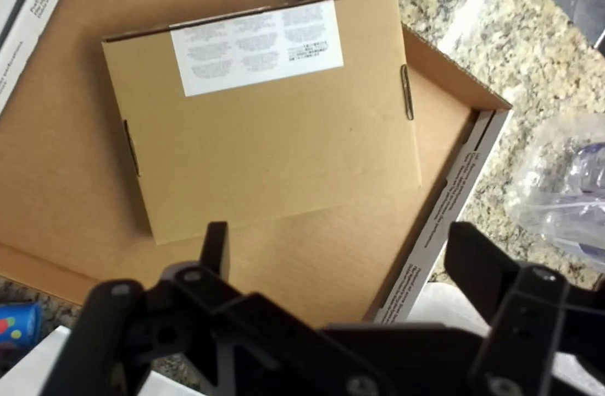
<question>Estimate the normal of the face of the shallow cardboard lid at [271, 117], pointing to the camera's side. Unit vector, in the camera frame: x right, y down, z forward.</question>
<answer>[0.18, 0.17, -0.97]</answer>
